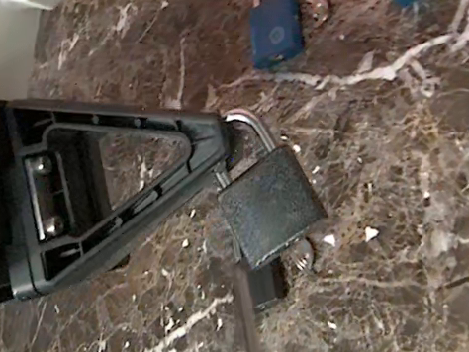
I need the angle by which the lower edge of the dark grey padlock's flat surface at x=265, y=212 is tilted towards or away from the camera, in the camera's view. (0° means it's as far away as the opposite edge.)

0 deg

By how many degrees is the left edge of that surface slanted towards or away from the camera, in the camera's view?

away by 23 deg

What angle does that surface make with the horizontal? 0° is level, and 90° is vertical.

25 deg

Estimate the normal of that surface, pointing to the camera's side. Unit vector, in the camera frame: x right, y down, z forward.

(-0.44, -0.04, -0.90)

